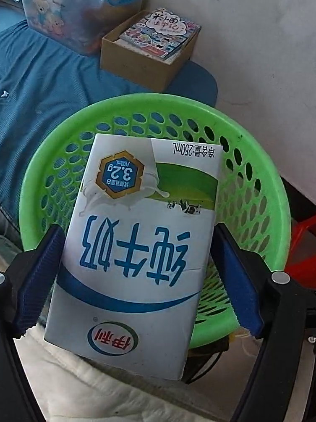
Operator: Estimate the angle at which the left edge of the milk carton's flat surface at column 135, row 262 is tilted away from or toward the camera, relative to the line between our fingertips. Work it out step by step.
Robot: Normal (right, down, forward): [-0.07, -0.26, -0.96]
Line between the fingertips: [1.00, 0.00, 0.10]
Result: Away from the camera by 9 degrees
